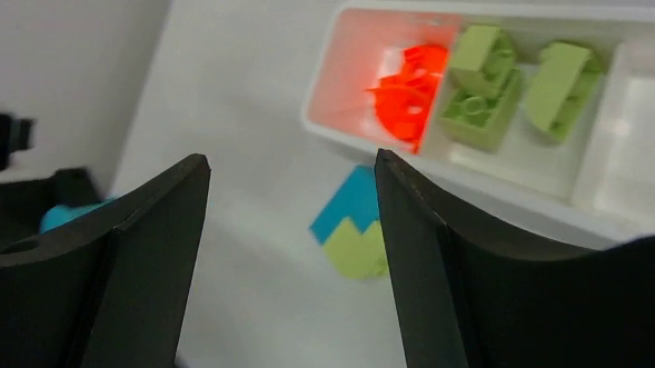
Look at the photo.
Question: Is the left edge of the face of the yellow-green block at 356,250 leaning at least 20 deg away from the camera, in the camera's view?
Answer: Yes

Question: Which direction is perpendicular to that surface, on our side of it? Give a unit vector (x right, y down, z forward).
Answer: [-0.65, -0.11, -0.75]

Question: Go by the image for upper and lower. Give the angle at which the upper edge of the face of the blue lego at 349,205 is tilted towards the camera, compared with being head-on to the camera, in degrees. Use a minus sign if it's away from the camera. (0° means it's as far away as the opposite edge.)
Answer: -6

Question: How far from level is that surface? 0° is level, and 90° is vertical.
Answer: 0 deg

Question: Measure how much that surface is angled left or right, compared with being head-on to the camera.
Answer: Left by 39 deg

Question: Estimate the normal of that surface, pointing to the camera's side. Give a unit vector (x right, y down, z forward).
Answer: [-0.66, -0.12, -0.74]

